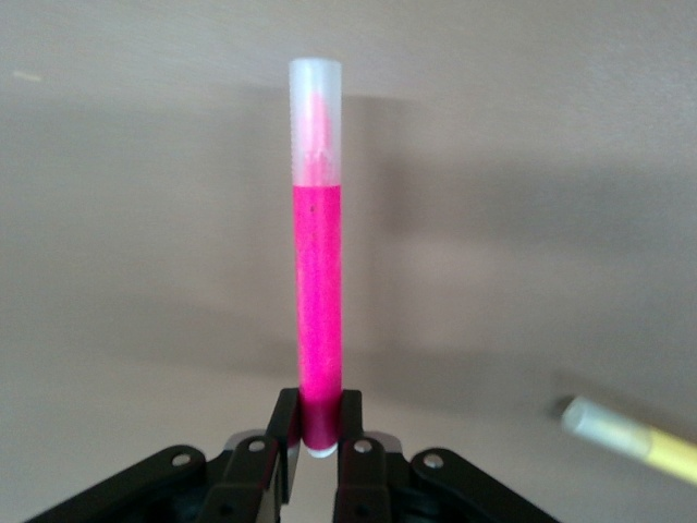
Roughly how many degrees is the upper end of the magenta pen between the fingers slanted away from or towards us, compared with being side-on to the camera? 16 degrees towards us
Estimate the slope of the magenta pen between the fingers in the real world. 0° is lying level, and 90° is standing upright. 5 degrees
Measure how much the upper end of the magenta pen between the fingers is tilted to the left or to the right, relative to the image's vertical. 1 degree to the left
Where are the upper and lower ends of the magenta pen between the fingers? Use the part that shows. (314, 58) and (322, 457)
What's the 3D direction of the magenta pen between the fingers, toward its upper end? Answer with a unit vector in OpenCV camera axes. [0.00, -0.97, -0.23]
